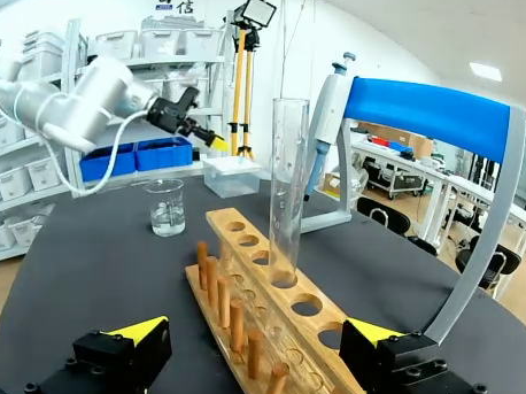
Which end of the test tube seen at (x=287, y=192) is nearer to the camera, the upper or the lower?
the upper end
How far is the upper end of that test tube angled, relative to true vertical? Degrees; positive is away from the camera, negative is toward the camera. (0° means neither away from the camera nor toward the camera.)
-1
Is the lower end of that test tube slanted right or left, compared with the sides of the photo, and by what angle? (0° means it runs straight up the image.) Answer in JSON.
{"direction": "left", "degrees": 3}
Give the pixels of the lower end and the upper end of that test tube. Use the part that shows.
(x=280, y=286) and (x=290, y=98)
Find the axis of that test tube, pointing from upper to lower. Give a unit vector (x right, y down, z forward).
(-0.01, 0.93, 0.37)
